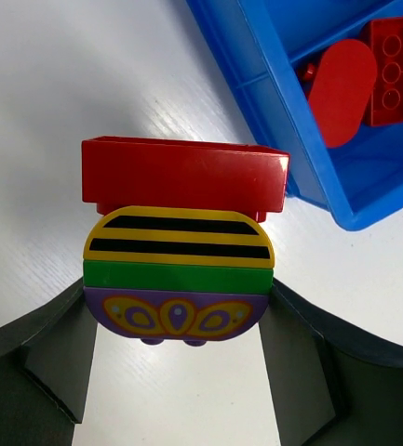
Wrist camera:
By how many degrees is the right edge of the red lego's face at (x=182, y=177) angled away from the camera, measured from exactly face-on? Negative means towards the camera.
1

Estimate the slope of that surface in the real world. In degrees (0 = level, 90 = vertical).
8°

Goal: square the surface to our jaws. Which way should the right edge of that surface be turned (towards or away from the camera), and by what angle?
turn it towards the camera by 1°

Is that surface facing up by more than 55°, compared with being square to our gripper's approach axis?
no

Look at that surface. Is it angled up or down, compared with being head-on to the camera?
down

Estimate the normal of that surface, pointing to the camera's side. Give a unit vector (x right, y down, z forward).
[0.07, 0.29, -0.95]

